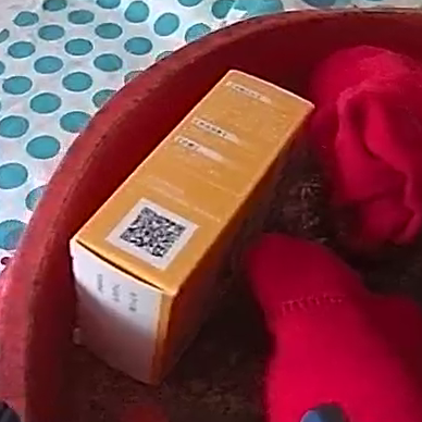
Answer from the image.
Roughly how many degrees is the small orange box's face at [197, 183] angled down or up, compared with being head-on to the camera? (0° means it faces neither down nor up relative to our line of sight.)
up by 42 degrees
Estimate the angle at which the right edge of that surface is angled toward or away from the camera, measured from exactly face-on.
away by 9 degrees
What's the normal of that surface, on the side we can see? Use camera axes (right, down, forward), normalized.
x=0.13, y=-0.64, z=-0.76
